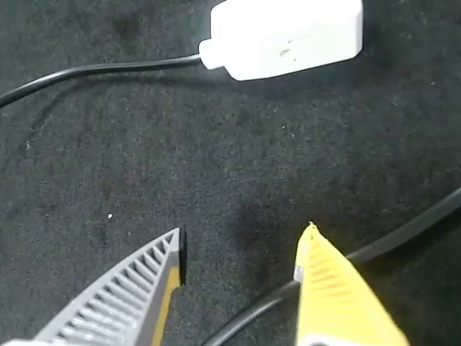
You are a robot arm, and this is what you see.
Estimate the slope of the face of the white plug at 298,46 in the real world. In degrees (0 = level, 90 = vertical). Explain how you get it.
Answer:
Normal (right, down, forward): [0.09, 0.82, -0.57]
Up: [-0.28, -0.12, -0.95]
Result: 66°
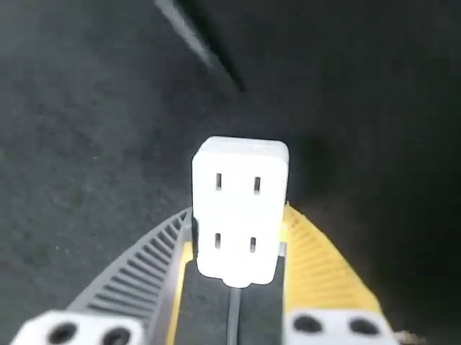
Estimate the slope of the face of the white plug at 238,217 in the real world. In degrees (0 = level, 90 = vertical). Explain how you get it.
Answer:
Normal (right, down, forward): [-0.12, 0.36, -0.93]
Up: [-0.10, 0.30, -0.95]
Result: 4°
